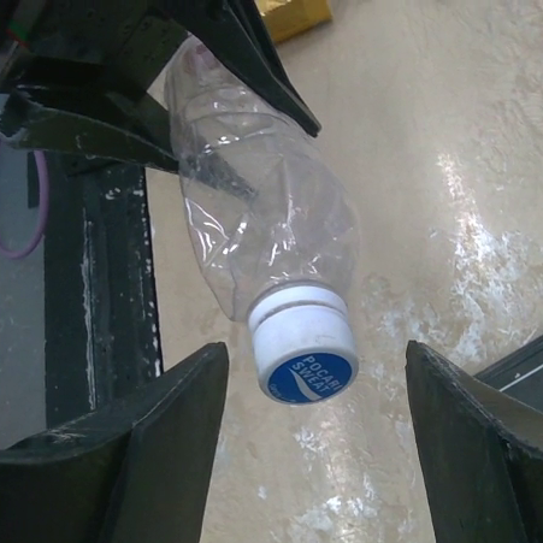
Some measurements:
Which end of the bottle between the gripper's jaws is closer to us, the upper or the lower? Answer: lower
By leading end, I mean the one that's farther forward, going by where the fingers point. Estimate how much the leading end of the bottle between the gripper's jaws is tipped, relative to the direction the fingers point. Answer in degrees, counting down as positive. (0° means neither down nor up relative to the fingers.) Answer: -6
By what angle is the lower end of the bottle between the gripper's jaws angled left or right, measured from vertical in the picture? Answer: right by 22°
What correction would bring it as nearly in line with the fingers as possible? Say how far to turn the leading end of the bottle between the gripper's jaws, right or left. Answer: turn it right by 20°
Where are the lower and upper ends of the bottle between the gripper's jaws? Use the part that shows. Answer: (x=332, y=396) and (x=189, y=37)
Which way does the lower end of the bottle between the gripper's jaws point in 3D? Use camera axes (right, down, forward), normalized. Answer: x=0.29, y=0.75, z=-0.59
